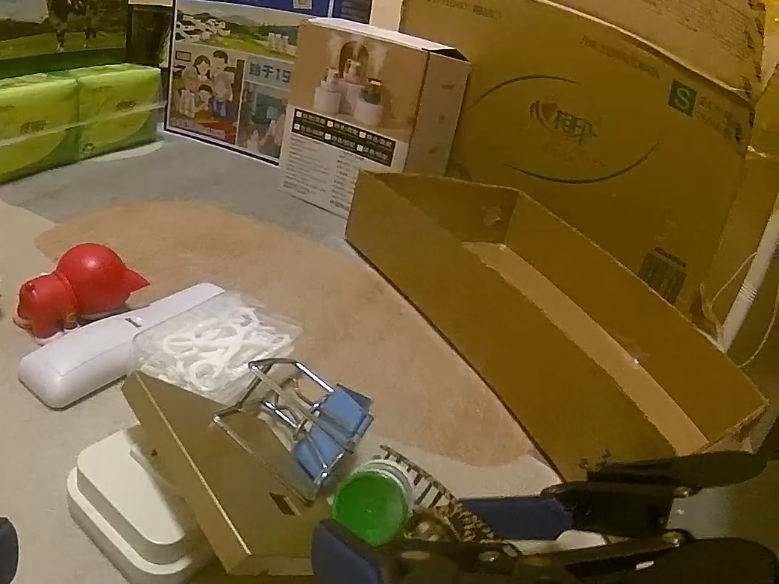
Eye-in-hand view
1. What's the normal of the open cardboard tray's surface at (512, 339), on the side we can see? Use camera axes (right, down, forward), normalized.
(-0.81, 0.07, -0.59)
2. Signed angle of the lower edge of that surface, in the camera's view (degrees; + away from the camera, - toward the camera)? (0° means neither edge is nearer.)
7
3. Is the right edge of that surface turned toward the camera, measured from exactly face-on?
yes
